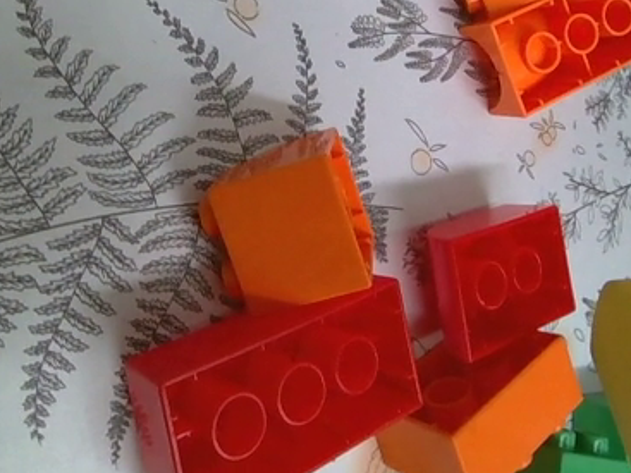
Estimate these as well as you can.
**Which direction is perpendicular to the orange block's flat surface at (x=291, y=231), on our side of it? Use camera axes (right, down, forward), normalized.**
(-0.11, 0.30, -0.95)

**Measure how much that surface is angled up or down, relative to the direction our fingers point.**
Up by 23°.

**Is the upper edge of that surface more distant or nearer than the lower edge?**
Nearer.

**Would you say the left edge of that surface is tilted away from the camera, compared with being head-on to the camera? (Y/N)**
Y

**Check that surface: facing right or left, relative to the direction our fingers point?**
Left.

